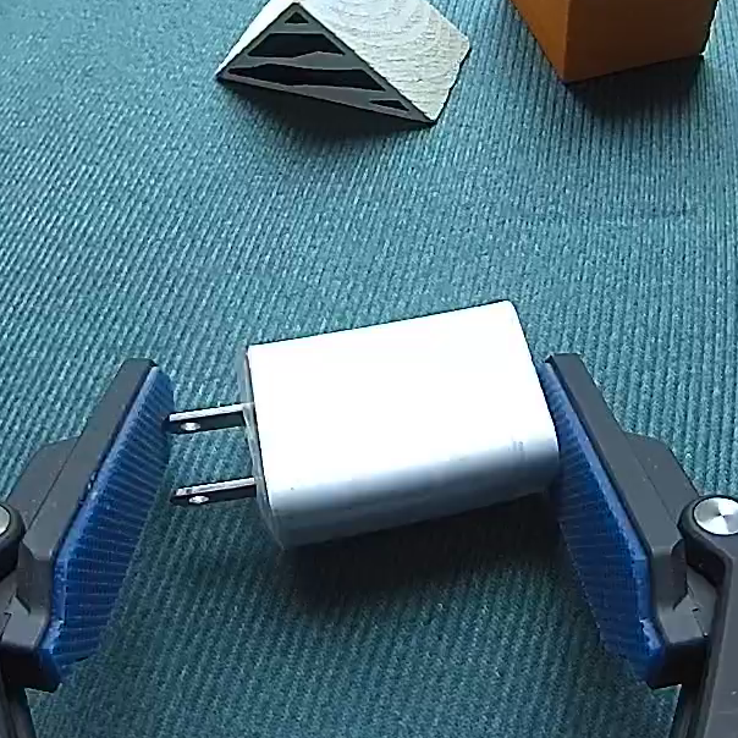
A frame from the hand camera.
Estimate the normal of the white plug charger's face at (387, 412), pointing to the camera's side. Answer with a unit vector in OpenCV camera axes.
(-0.01, -0.43, -0.90)
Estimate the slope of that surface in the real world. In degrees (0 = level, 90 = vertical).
5 degrees
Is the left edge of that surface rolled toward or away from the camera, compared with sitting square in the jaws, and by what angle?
away by 1 degree
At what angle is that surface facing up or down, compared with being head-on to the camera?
up by 22 degrees
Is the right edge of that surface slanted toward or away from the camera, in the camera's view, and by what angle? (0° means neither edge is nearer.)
away by 1 degree
